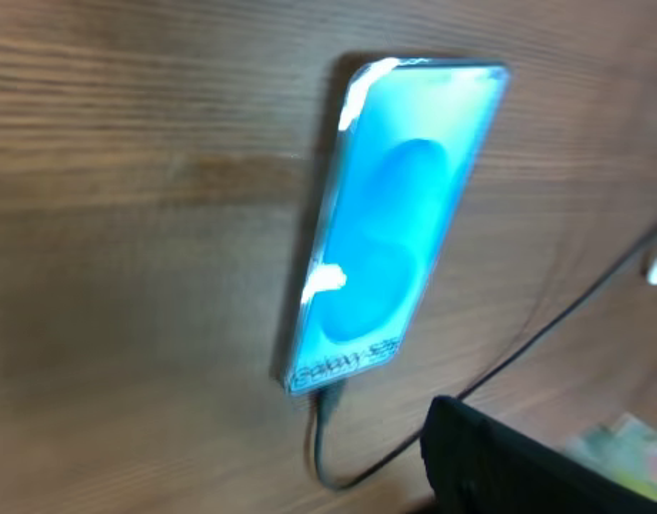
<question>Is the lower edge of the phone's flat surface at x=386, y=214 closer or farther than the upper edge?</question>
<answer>Farther</answer>
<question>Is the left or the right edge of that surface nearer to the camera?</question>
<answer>The left edge</answer>
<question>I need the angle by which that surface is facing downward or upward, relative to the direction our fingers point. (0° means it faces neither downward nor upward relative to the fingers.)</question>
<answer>Downward by 8°</answer>
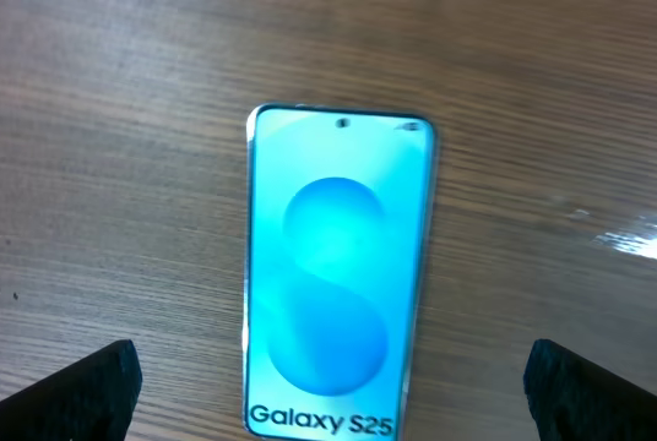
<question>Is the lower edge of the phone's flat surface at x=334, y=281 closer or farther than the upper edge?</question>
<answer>Farther</answer>
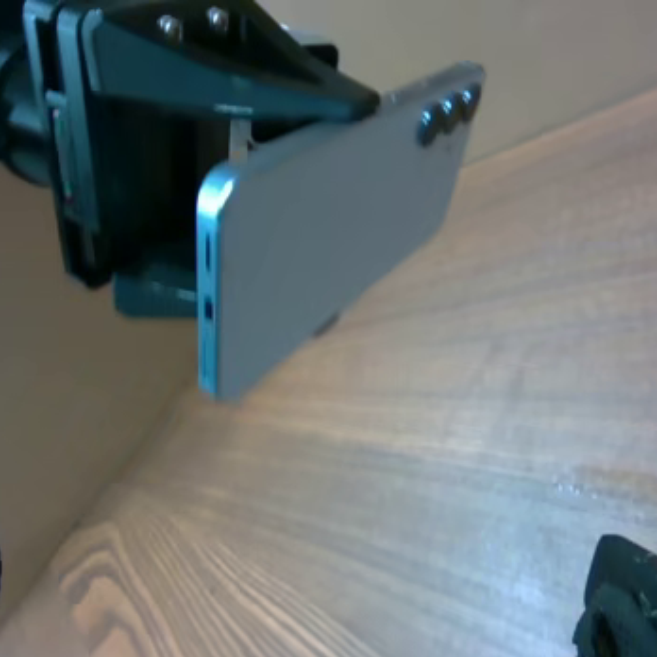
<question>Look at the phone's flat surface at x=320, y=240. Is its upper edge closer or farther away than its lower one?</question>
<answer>Closer</answer>
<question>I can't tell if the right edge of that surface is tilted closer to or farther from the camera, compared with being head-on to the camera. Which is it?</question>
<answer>Farther from the camera</answer>
